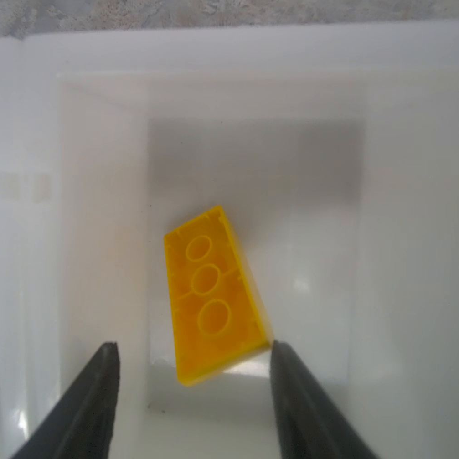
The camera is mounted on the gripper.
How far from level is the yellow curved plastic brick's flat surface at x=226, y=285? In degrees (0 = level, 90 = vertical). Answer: 55 degrees
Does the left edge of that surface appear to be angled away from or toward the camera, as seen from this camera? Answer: Away from the camera
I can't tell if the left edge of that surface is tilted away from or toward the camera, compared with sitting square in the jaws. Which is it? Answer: Away from the camera
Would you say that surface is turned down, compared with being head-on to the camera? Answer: No
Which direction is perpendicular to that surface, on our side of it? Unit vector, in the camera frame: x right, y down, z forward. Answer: x=-0.41, y=-0.59, z=-0.69
